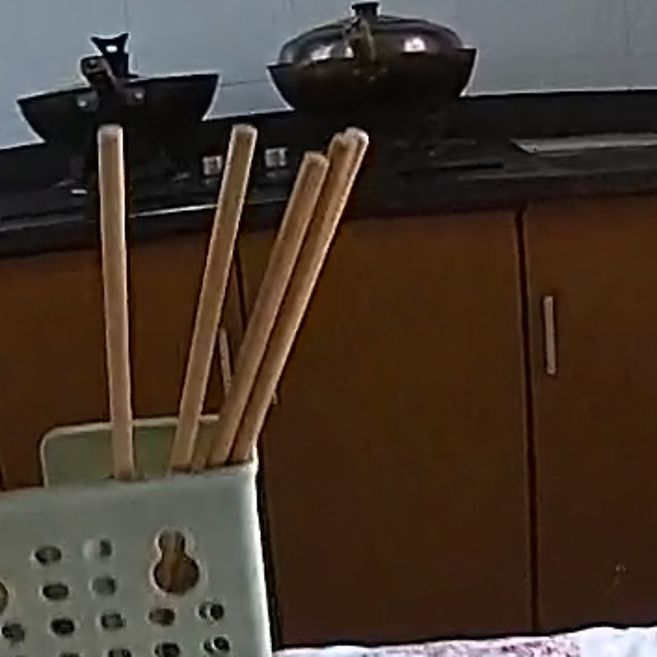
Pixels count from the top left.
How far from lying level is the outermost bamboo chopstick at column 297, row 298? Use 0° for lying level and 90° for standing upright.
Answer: 60 degrees
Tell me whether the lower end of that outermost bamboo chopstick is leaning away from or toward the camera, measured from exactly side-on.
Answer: away from the camera
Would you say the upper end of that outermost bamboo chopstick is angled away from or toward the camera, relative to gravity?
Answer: toward the camera
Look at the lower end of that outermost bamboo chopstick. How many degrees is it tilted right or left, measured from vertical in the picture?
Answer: 20 degrees left
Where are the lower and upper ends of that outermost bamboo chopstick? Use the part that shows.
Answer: column 236, row 466 and column 359, row 132
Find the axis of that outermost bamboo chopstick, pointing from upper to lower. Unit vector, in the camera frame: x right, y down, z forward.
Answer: x=-0.31, y=0.81, z=0.49
